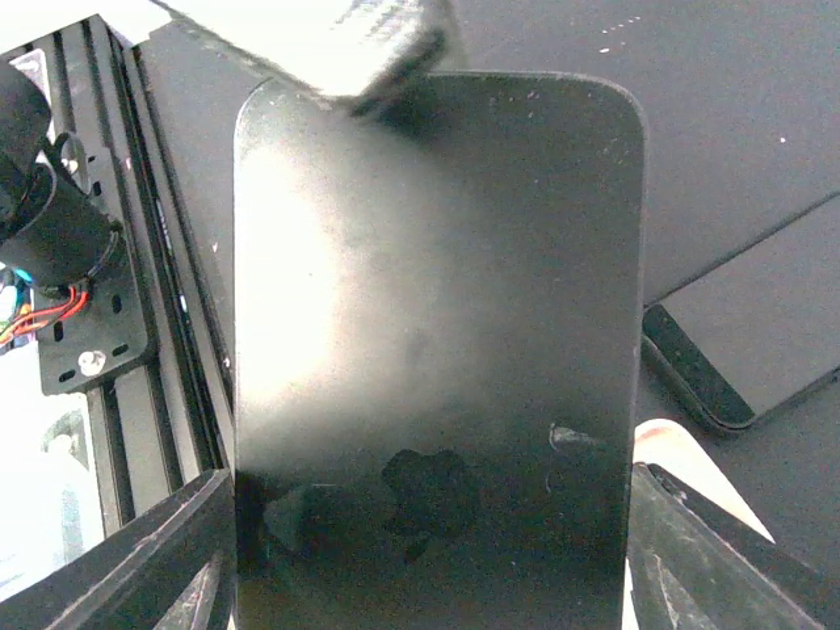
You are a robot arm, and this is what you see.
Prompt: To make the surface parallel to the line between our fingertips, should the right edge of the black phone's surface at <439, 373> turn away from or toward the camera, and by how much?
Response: turn it 1 degree away from the camera

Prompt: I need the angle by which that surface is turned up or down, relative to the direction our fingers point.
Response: 23 degrees up

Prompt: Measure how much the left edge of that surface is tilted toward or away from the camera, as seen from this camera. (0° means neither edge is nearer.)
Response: 0 degrees

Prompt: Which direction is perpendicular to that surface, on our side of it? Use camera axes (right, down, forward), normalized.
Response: x=-0.03, y=0.05, z=-1.00

